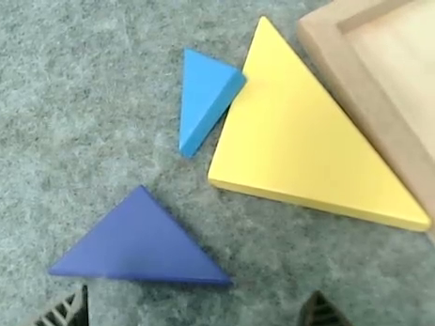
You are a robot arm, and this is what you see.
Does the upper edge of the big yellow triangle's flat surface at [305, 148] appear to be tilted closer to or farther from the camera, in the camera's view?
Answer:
farther
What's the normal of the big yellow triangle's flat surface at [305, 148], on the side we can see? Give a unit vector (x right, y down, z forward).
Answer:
x=-0.11, y=-0.38, z=-0.92
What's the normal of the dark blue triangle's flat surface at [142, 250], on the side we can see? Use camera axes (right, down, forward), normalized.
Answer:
x=-0.13, y=-0.36, z=-0.92
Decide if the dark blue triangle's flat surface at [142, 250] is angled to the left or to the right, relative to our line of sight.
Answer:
left
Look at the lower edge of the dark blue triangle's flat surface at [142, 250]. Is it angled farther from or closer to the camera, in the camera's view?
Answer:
closer
